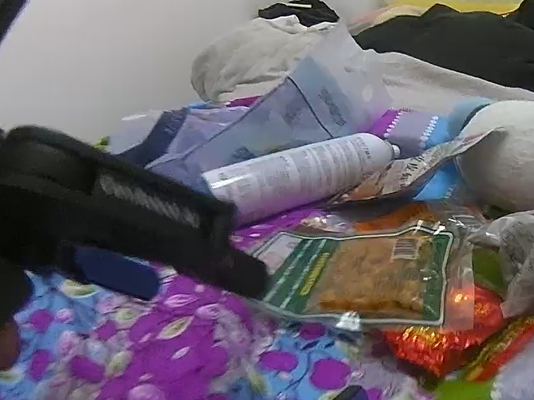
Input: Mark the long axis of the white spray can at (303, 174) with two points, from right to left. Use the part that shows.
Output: (398, 147) and (210, 206)
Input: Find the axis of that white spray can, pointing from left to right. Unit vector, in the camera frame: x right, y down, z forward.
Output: x=0.88, y=-0.29, z=0.38
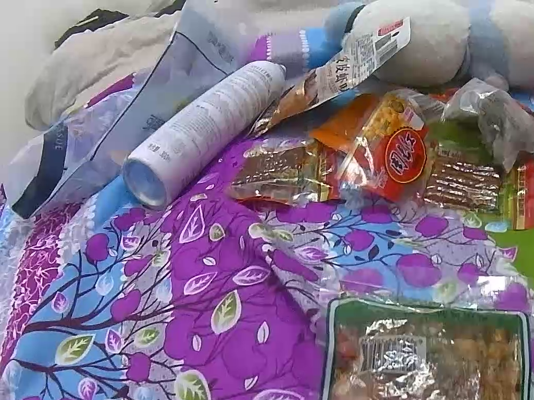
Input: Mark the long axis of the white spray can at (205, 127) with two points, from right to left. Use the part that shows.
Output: (283, 66) and (134, 197)
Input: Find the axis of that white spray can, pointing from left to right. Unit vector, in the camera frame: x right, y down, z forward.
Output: x=0.48, y=-0.63, z=0.61
